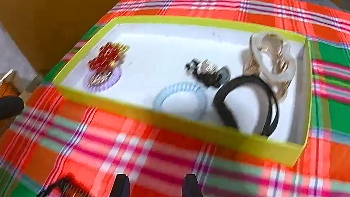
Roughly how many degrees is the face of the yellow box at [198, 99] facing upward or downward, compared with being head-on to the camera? Up by 41°.
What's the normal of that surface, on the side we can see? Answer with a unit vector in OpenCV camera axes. (-0.17, -0.65, -0.74)
